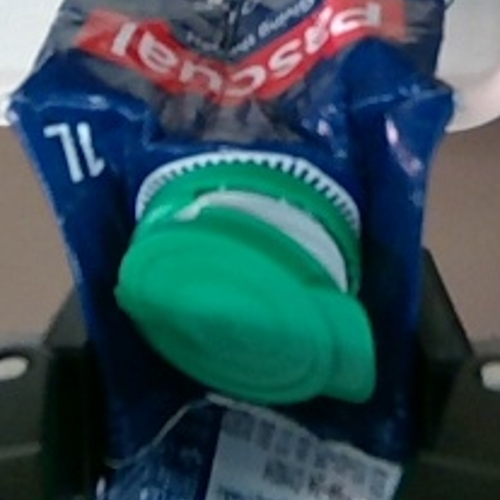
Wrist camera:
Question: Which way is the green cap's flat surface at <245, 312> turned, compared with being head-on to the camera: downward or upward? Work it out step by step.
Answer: Normal (right, down, forward): [-0.28, 0.63, -0.73]
Result: down

